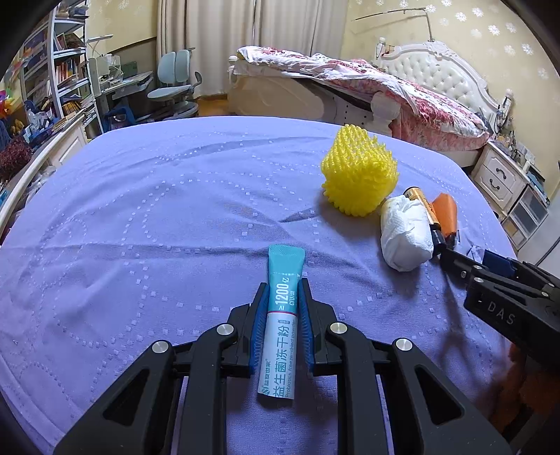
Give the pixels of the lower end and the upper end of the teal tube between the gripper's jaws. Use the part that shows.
276,398 and 285,245
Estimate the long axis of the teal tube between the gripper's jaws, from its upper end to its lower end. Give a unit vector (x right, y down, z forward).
x=-0.06, y=0.71, z=-0.71
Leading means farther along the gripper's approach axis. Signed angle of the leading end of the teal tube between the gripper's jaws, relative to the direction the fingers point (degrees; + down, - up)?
-32
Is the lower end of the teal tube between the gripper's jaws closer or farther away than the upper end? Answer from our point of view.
closer
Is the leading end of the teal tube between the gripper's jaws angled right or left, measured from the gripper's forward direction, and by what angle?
4° right
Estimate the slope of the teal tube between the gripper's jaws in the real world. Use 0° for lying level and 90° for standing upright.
3°
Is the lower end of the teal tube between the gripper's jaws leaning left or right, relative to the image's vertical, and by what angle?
4° left
